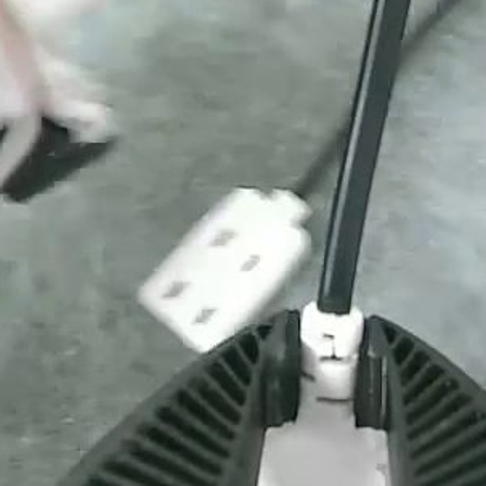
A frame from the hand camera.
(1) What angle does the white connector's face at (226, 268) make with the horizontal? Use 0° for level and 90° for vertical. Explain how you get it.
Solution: Normal (right, down, forward): (-0.16, -0.18, -0.97)
Up: (-0.13, -0.19, -0.97)
Result: 1 degree
